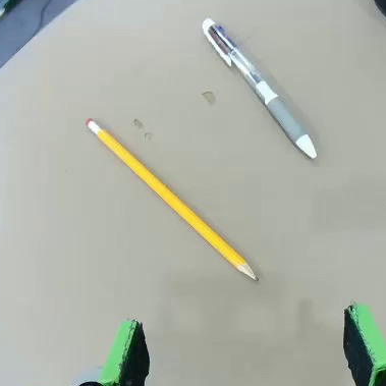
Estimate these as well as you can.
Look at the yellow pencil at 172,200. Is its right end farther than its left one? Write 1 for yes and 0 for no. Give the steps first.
Ends: right 257,279; left 87,119
Axis, left to right (right, down, forward): (0.70, 0.64, -0.31)
Result: 0
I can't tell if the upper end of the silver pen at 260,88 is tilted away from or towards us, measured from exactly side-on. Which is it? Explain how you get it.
Ends: upper 202,21; lower 315,157
Axis, lower to upper (right, down, forward): (-0.52, -0.80, 0.31)
Result: Away
